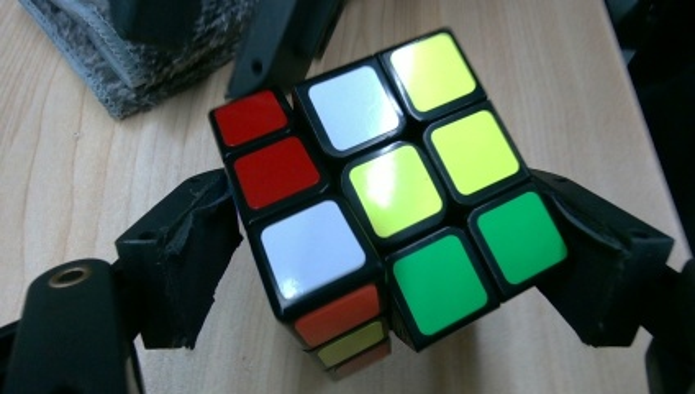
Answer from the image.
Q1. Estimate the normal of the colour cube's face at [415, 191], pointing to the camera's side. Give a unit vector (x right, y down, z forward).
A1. (0.10, -0.17, -0.98)

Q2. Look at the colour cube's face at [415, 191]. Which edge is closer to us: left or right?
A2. Left.

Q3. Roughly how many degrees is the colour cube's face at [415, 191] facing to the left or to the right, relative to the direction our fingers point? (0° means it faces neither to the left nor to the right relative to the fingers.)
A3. 7 degrees right.

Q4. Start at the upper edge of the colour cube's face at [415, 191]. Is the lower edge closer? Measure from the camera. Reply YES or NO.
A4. YES

